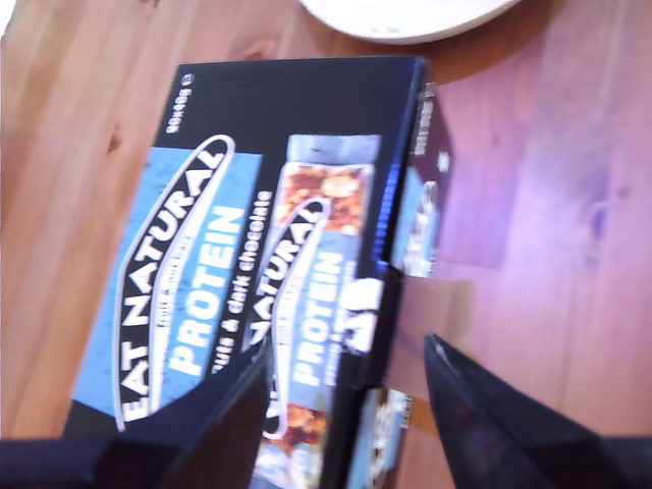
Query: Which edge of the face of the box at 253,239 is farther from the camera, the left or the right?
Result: the left edge
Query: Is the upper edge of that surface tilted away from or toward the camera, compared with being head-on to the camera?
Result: away from the camera
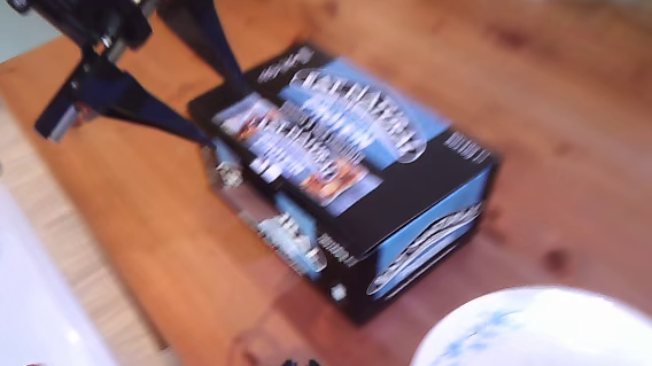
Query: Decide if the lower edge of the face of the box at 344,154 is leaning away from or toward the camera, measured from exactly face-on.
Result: toward the camera
